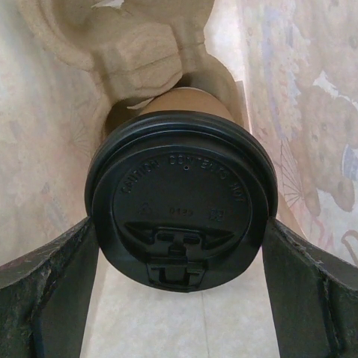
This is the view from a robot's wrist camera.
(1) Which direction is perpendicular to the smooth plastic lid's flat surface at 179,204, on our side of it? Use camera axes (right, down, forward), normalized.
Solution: x=-0.04, y=0.47, z=-0.88
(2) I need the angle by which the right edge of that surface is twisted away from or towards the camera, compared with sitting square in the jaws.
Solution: 1° towards
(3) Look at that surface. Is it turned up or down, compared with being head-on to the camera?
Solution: down
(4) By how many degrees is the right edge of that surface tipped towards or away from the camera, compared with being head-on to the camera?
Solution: 3° towards
